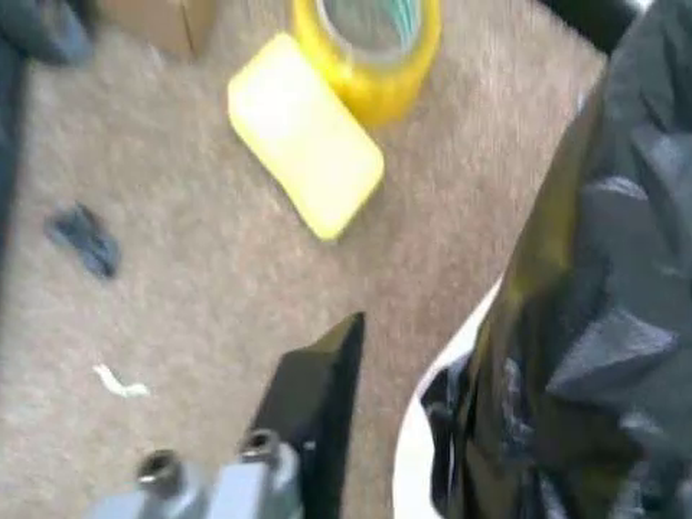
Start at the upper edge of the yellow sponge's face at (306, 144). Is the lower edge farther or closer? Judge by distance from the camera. Closer
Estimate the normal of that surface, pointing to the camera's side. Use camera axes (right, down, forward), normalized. (0.17, -0.25, -0.95)
